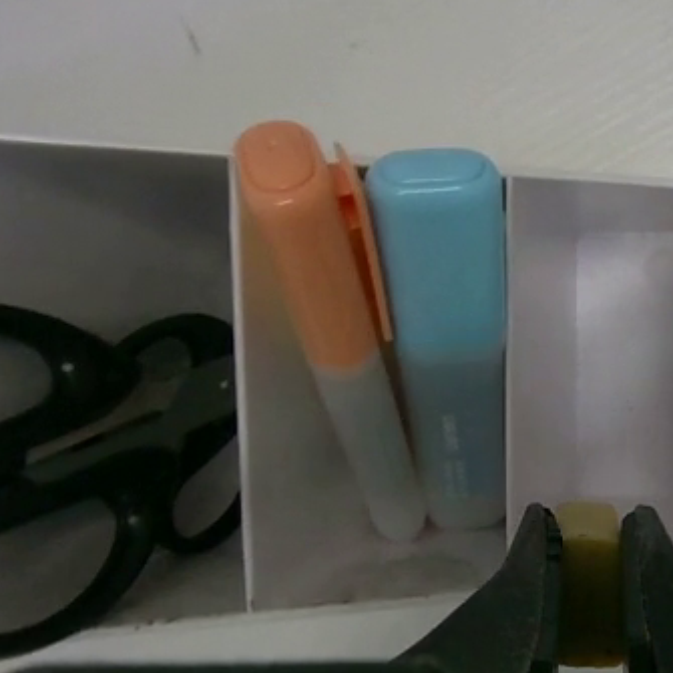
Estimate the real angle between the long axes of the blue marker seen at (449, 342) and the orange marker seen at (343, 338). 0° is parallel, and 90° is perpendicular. 3°
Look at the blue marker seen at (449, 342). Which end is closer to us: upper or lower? upper
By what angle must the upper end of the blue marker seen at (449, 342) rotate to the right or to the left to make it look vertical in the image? turn it 5° right
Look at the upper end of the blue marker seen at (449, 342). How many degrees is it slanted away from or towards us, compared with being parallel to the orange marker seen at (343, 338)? 1° away
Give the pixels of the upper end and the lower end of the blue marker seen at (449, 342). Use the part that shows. (433, 149) and (466, 528)
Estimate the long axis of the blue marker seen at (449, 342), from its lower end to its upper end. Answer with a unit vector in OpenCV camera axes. x=-0.15, y=-0.69, z=-0.70
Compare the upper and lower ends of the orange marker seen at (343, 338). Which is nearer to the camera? upper
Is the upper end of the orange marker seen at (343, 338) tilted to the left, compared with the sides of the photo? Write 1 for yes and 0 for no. 1
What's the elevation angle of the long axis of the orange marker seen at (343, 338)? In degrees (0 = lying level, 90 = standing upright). 46°
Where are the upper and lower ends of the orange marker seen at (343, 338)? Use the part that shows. (279, 120) and (403, 541)
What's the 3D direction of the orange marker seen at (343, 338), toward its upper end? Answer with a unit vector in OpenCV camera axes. x=-0.19, y=-0.67, z=-0.72
